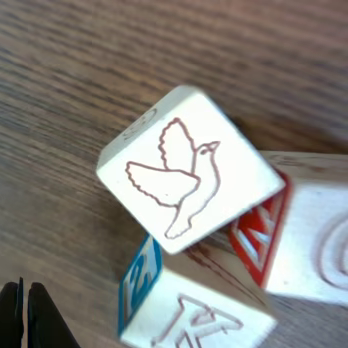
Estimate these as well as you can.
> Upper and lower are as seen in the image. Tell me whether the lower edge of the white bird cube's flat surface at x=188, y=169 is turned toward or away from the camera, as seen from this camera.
away from the camera
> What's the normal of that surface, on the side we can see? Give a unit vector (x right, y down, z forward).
x=0.13, y=0.28, z=-0.95
